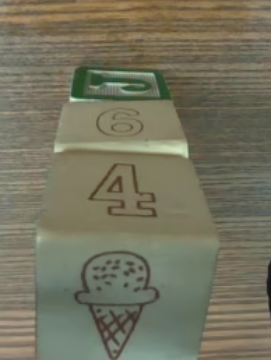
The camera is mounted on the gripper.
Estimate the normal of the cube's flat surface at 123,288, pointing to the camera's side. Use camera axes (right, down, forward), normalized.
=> (0.05, 0.49, -0.87)
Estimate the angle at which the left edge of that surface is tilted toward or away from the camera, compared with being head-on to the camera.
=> toward by 2 deg
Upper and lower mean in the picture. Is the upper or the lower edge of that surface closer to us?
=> upper
